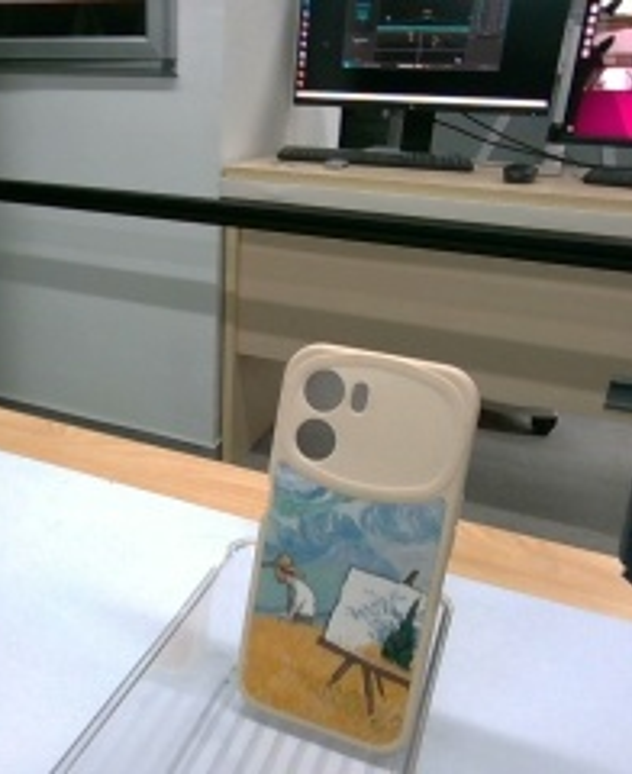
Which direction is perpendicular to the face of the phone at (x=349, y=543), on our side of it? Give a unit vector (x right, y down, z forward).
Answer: x=-0.29, y=0.06, z=-0.95
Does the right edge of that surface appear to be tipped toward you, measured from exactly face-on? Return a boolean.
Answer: True
